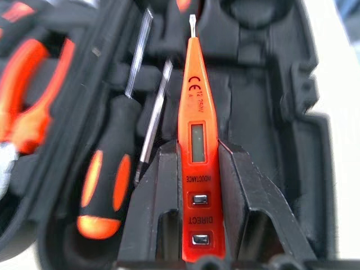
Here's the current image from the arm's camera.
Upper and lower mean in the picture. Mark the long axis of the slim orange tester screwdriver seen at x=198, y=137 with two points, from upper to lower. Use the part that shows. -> x=191, y=14 and x=204, y=261
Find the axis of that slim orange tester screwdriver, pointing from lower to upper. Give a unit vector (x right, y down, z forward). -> [-0.02, -0.94, 0.34]
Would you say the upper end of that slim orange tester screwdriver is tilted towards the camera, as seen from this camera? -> no
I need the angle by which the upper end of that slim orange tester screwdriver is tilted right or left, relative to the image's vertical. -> left by 3°
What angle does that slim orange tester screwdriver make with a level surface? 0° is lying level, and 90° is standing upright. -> 9°
